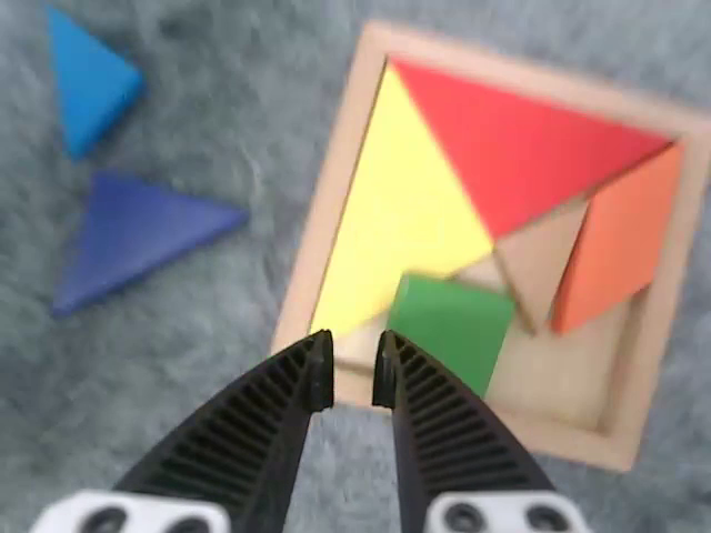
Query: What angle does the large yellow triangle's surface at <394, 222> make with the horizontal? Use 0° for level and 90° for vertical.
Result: 4 degrees
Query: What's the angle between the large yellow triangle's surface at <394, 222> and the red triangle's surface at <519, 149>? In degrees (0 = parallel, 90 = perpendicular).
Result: 2 degrees
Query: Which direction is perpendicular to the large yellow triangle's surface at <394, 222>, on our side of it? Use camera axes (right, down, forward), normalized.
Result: x=0.00, y=-0.06, z=-1.00
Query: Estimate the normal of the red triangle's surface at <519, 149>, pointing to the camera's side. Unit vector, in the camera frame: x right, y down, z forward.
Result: x=0.01, y=-0.02, z=-1.00
